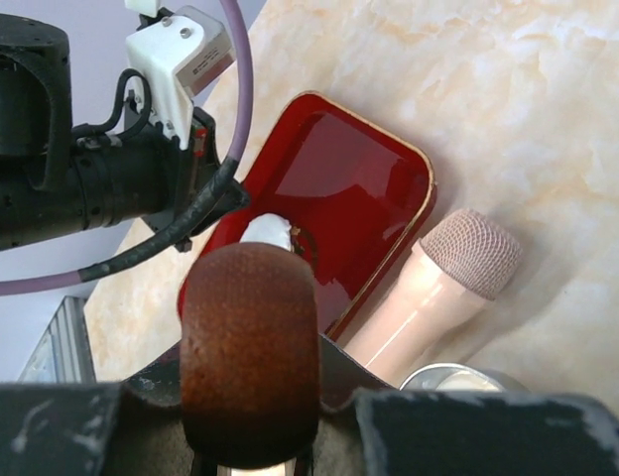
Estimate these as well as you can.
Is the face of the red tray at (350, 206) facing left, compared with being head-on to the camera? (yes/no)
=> yes
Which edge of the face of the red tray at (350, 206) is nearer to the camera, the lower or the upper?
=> lower
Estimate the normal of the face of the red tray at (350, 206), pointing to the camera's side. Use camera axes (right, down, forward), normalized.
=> [-0.65, -0.23, -0.72]
